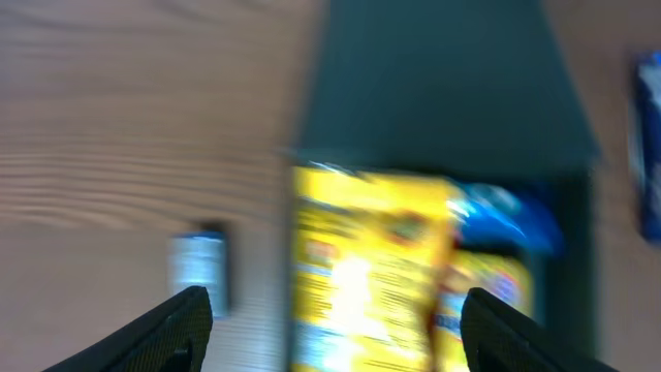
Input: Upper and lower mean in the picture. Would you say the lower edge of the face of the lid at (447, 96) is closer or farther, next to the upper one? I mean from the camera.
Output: Closer
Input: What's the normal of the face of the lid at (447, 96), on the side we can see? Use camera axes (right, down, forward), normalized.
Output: (-0.14, -0.53, -0.84)
